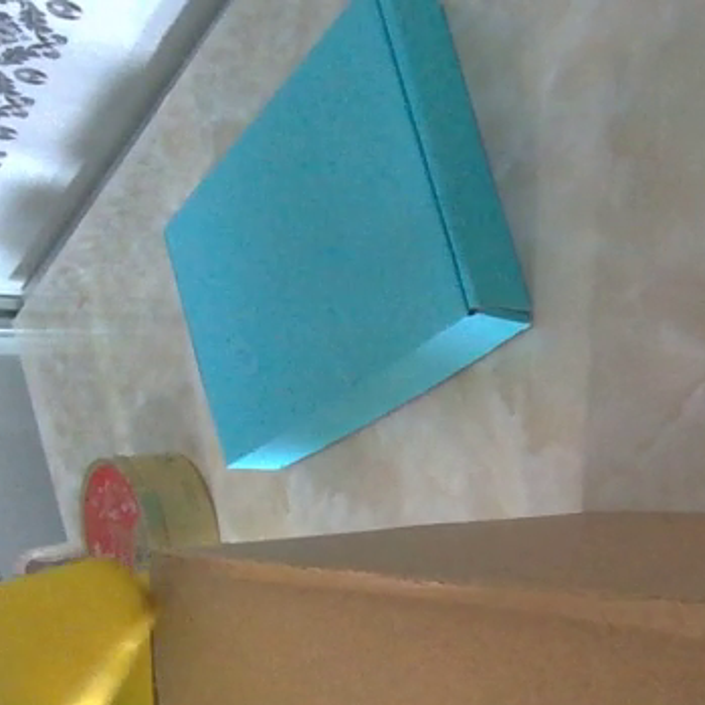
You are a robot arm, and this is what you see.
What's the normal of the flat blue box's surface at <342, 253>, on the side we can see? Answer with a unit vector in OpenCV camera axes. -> (-0.81, 0.03, -0.58)
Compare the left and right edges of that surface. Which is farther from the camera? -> Left.
